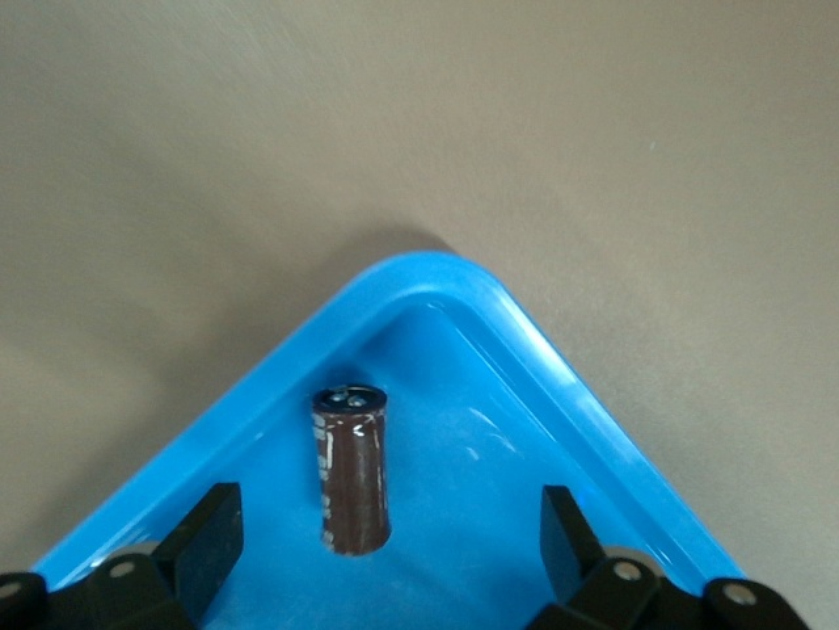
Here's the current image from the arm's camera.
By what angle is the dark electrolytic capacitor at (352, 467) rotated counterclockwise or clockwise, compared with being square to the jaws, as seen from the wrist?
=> 1° counterclockwise.
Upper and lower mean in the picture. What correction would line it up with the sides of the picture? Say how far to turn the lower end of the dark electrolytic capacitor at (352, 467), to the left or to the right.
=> Turn it 4° to the left.
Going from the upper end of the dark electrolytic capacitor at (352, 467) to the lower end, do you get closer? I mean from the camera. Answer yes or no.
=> No.
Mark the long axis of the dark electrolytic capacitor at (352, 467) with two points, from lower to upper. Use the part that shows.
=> (358, 556) and (346, 385)
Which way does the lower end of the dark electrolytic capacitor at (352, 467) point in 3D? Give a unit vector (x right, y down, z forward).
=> [0.03, 0.98, 0.19]
